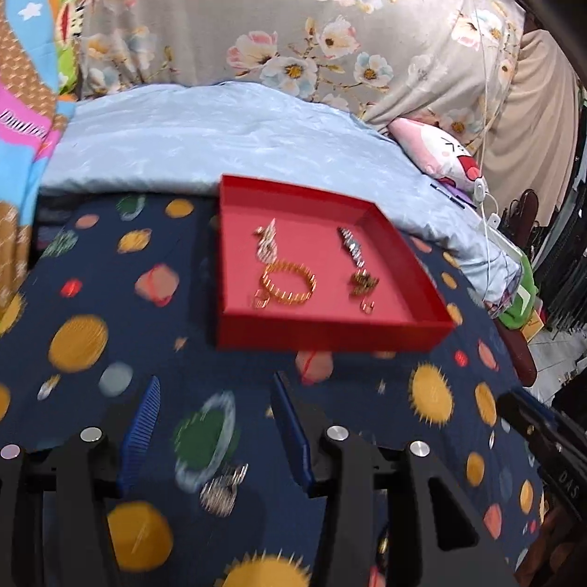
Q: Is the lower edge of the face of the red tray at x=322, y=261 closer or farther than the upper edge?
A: closer
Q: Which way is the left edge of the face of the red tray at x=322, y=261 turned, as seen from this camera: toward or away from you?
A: toward
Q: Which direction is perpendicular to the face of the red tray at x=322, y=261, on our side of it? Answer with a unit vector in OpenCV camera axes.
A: (0.31, -0.67, -0.67)
